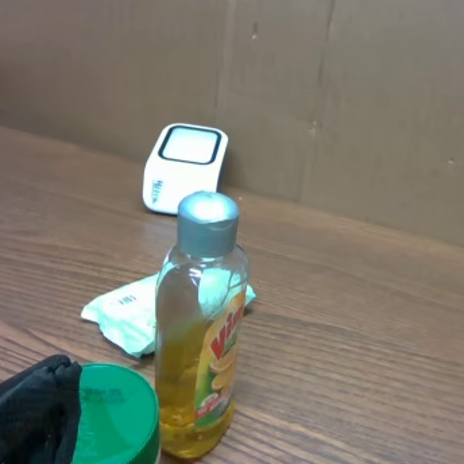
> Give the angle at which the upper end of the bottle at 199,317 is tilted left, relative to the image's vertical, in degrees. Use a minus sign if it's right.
-4
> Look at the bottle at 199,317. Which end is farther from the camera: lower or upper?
Lower.
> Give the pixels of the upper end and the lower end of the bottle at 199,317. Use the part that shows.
209,192 and 188,458
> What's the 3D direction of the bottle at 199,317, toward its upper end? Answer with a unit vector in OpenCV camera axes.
(0.09, -0.93, -0.35)
